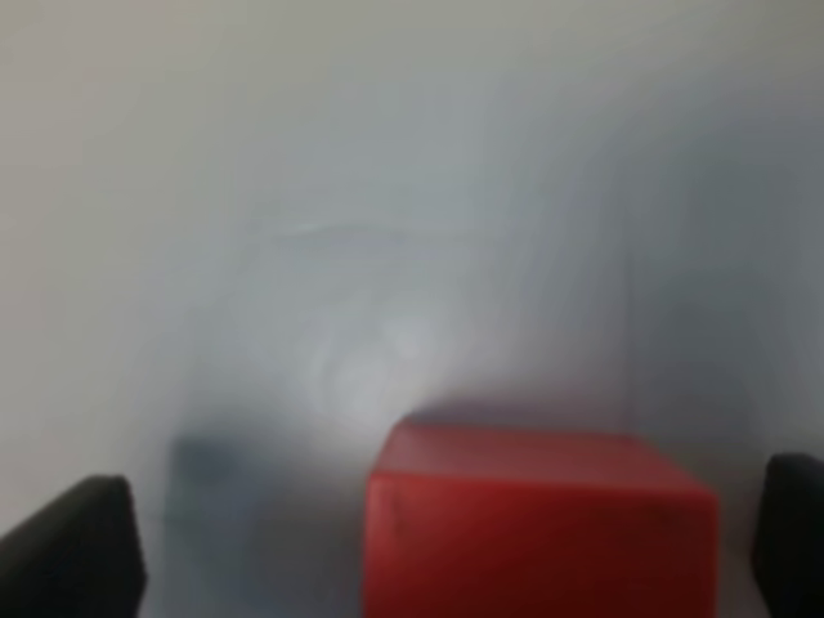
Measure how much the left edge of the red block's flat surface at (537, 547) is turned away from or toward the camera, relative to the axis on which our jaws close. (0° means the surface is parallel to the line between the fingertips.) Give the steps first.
Normal (right, down, forward): x=-0.09, y=-0.02, z=-1.00
Line between the fingertips: x=1.00, y=0.01, z=0.03
Result: 7 degrees away.
